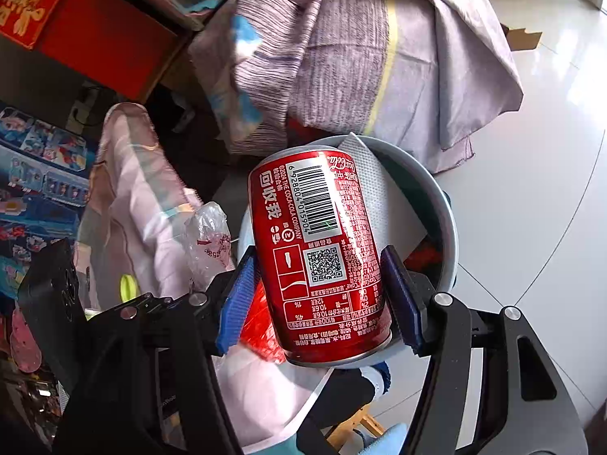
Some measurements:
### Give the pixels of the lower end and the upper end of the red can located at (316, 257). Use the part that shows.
(339, 364) and (296, 147)

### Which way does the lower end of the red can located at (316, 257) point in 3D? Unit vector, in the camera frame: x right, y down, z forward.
[0.18, 0.97, -0.16]

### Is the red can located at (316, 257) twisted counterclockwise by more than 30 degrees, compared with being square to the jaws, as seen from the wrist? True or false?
False

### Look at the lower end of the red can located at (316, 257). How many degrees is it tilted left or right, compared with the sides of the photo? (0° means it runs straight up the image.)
11 degrees right

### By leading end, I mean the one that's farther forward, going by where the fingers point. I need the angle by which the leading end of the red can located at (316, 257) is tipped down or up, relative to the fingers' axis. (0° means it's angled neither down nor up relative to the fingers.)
58 degrees up

